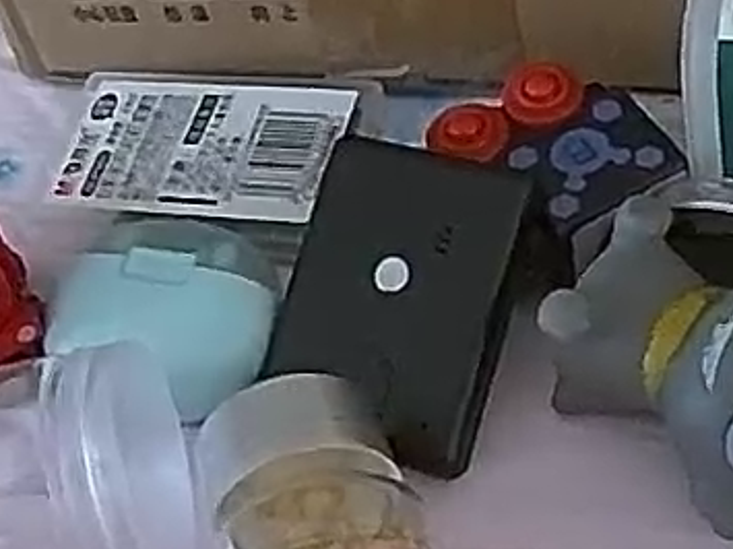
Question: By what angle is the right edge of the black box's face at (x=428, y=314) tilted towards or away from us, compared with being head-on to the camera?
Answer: towards by 21°

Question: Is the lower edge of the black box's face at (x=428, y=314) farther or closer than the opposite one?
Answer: closer

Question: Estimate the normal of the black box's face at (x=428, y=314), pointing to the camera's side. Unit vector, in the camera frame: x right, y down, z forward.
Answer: [-0.38, -0.24, -0.89]

